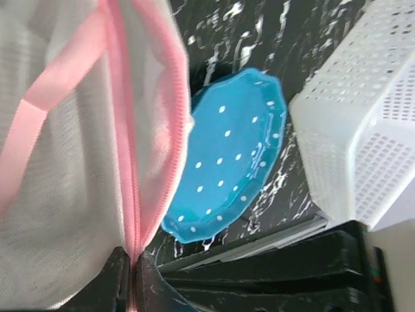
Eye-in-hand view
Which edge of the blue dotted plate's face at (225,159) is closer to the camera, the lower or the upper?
Upper.
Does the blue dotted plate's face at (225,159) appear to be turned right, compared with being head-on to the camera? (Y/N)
Y
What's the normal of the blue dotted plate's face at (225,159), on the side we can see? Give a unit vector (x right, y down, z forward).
x=0.71, y=0.39, z=-0.59
